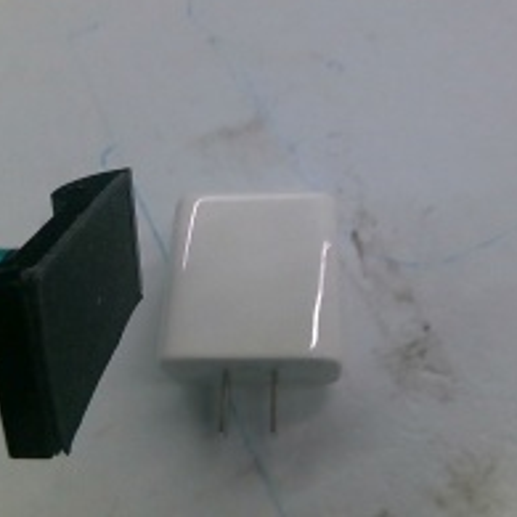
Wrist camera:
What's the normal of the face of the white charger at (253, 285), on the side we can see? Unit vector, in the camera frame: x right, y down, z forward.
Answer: (-0.05, -0.47, -0.88)
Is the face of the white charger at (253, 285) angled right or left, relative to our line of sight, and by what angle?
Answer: Left by 4 degrees.
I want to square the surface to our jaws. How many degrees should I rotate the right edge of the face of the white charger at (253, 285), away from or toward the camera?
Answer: 0 degrees.
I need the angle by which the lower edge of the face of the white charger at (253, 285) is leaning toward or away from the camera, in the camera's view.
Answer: Toward by 25 degrees.
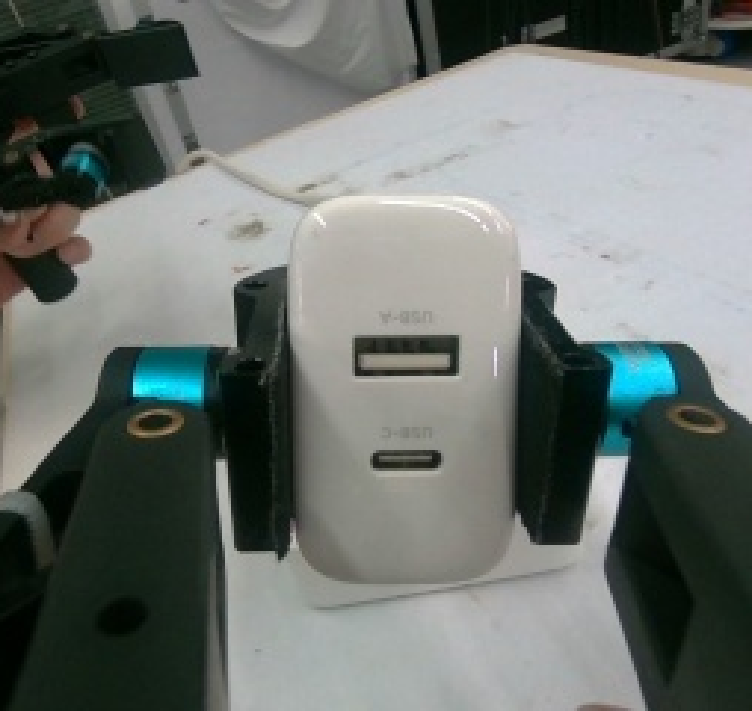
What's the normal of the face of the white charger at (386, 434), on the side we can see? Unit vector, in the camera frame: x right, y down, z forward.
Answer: (-0.01, 0.13, -0.99)
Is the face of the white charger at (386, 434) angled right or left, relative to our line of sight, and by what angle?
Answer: 0 degrees.
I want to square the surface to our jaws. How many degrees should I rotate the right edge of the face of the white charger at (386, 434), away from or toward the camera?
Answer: Turn it away from the camera by 4 degrees.
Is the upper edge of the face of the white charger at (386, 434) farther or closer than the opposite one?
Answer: Closer.
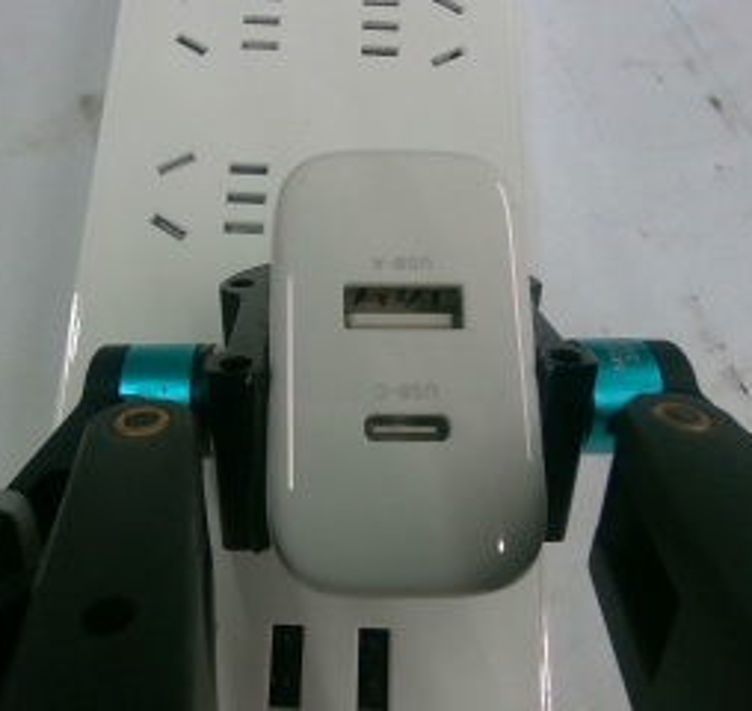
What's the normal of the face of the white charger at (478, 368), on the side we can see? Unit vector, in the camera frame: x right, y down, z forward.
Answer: (0.06, -0.29, -0.96)
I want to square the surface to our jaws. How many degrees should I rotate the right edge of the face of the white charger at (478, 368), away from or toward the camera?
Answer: Turn it away from the camera by 2 degrees.
